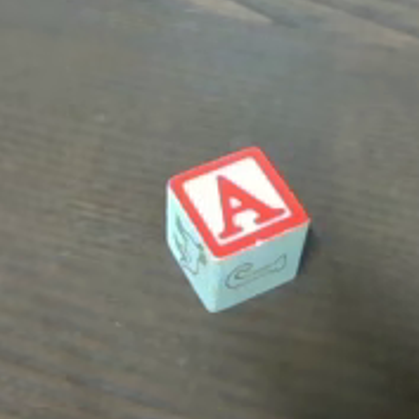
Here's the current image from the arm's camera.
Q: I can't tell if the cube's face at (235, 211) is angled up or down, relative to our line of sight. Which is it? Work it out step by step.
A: Normal (right, down, forward): x=0.05, y=-0.56, z=-0.83
Result: Up
